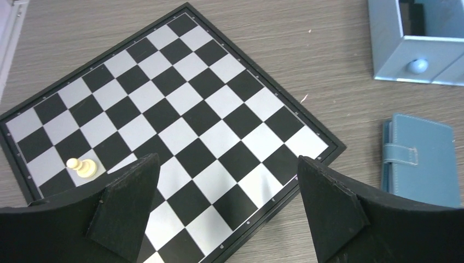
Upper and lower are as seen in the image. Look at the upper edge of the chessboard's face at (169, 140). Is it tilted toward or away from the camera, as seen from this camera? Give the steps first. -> Normal (right, down, forward): (-0.05, -0.38, -0.92)
Result: Away.
